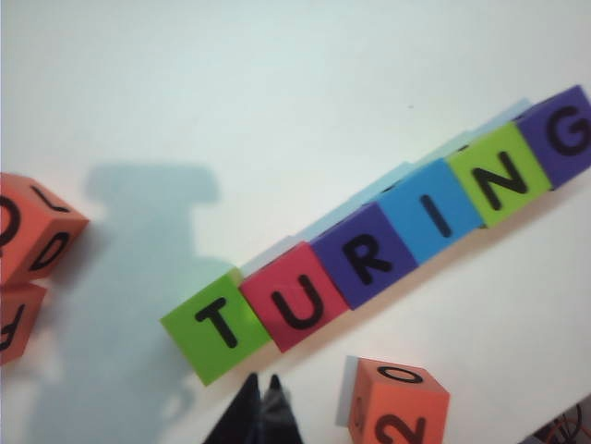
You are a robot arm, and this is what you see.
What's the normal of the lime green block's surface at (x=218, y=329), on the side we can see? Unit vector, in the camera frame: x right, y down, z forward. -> x=0.03, y=0.00, z=-1.00
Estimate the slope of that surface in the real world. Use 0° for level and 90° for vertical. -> 0 deg
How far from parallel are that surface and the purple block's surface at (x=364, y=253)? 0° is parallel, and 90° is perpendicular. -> 1 deg
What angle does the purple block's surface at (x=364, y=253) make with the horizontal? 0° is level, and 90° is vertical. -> 1 deg
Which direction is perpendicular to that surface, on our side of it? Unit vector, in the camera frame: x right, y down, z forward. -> x=0.04, y=0.01, z=-1.00
